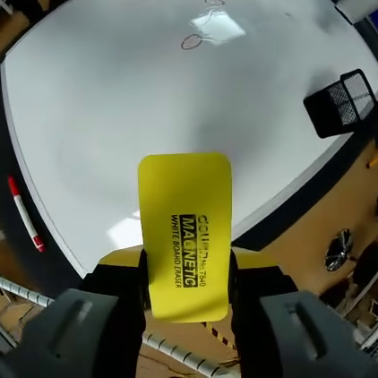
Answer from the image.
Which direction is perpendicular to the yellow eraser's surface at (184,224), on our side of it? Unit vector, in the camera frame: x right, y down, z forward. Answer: x=0.03, y=-0.03, z=-1.00
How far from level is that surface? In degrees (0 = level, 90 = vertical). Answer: 8 deg.
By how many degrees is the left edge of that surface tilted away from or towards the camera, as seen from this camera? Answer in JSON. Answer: {"direction": "none", "degrees": 0}
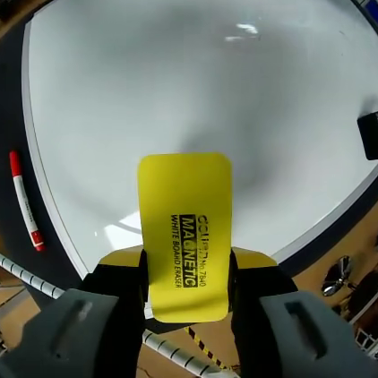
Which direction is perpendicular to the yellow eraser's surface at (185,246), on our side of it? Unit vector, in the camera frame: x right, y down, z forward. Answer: x=0.00, y=0.08, z=-1.00
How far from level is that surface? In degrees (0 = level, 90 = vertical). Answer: 2 deg.
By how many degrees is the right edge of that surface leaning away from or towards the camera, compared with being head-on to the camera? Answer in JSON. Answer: {"direction": "towards", "degrees": 1}
